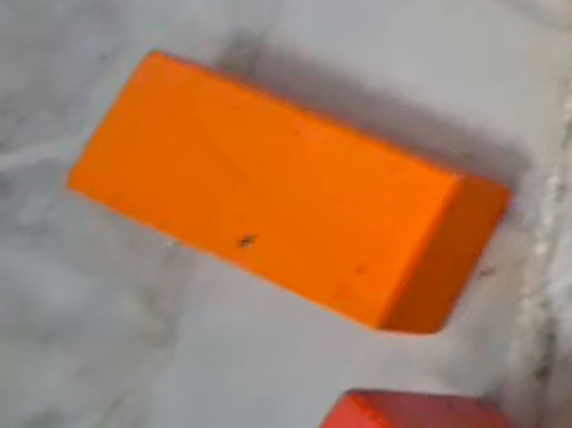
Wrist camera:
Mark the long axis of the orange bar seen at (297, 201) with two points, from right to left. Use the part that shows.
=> (474, 280) and (96, 111)
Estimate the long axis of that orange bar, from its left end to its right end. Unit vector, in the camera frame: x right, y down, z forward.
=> (0.56, 0.35, -0.75)
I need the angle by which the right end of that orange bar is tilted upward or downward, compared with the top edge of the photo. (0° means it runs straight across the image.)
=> 24° down
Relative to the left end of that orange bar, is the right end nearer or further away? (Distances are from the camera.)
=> nearer
